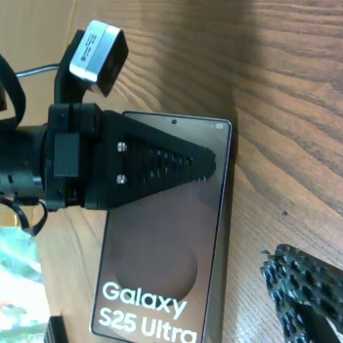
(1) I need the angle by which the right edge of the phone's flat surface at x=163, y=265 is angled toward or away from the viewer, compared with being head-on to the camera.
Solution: 3 degrees toward the viewer.
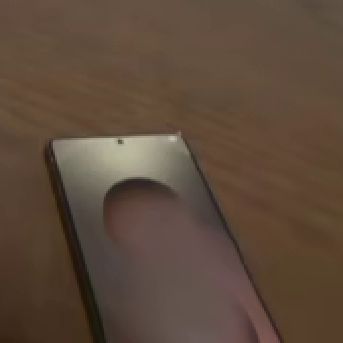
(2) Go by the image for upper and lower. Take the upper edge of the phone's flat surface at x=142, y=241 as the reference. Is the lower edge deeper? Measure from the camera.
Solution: No.
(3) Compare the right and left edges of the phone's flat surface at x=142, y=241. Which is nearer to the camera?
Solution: The left edge.
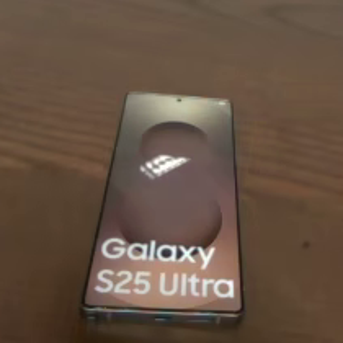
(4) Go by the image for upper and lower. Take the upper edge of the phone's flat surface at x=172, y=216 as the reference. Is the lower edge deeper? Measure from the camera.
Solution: No.
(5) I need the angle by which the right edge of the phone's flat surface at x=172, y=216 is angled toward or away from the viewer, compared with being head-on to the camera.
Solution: 6 degrees away from the viewer.
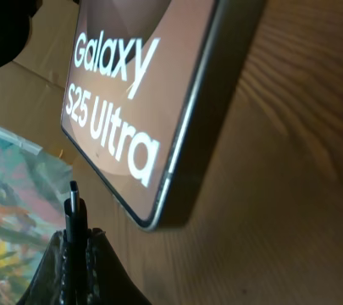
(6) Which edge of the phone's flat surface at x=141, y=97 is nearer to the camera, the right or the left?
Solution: The right edge.
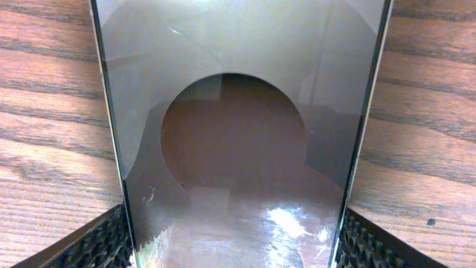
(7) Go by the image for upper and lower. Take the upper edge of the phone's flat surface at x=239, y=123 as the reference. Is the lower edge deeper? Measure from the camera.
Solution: Yes.
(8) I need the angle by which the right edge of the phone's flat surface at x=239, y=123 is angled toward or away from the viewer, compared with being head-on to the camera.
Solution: 2 degrees toward the viewer.
